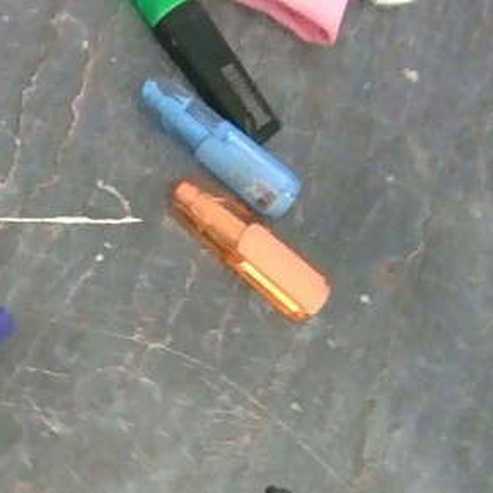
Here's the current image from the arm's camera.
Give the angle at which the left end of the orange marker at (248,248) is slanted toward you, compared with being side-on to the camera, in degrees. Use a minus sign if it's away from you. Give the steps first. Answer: Ends: left (177,185); right (318,311)
Axis, right to left (right, down, forward): (-0.75, -0.66, -0.11)
Result: 6
